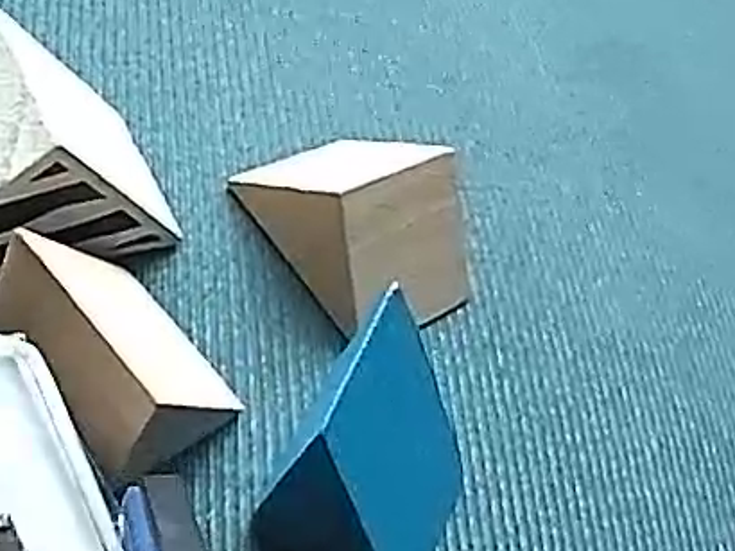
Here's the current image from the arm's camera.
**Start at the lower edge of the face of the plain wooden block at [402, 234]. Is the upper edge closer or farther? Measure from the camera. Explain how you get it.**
Normal (right, down, forward): x=0.70, y=0.14, z=-0.70
Result: closer

